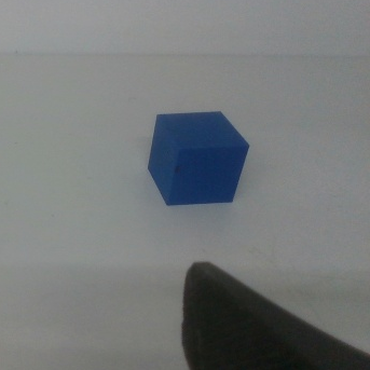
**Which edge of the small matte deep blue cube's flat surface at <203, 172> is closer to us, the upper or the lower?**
The upper edge.

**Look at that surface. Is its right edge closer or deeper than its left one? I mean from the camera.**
Deeper.

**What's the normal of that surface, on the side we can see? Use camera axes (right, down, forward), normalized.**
x=0.29, y=0.62, z=-0.73

